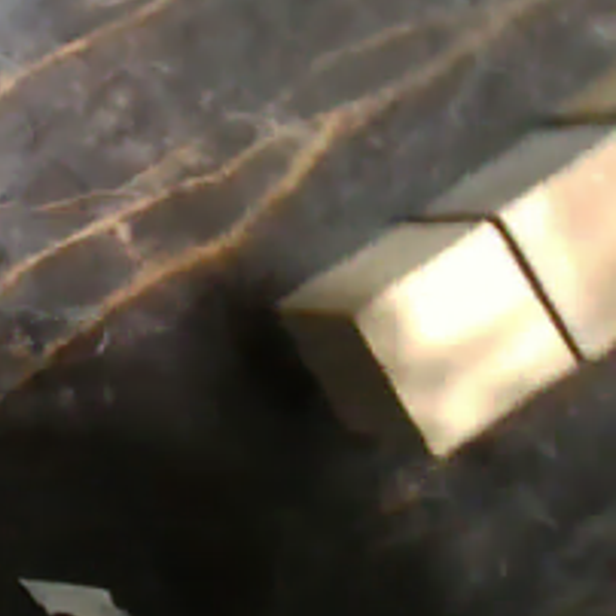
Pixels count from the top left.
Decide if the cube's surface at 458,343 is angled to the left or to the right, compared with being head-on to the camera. to the right
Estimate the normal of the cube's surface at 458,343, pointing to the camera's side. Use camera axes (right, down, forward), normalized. (0.43, 0.03, -0.90)
